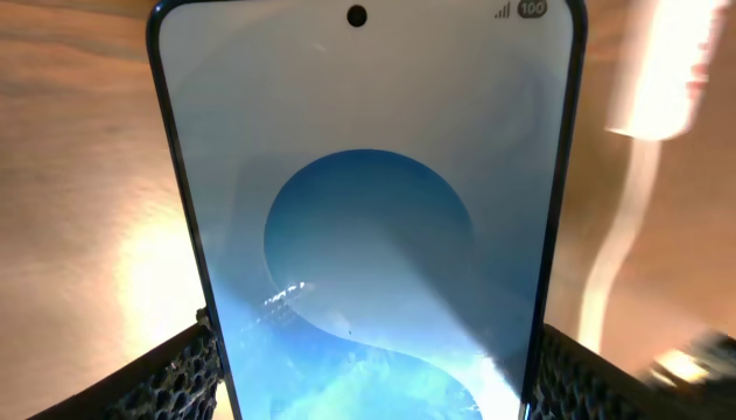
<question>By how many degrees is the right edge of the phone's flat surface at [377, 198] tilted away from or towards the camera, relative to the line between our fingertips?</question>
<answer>Towards the camera by 1°</answer>
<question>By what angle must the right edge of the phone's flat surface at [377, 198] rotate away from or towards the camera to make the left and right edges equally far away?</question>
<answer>Turn it away from the camera by 1°</answer>
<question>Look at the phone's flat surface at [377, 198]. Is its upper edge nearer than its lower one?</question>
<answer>Yep</answer>
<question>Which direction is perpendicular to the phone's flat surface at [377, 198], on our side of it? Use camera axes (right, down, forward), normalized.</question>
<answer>x=-0.05, y=0.33, z=-0.94</answer>
